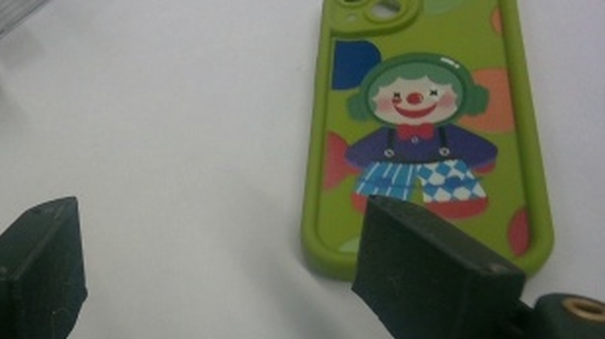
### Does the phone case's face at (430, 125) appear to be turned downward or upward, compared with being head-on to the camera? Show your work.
Normal (right, down, forward): [-0.08, -0.56, -0.82]
Result: Up

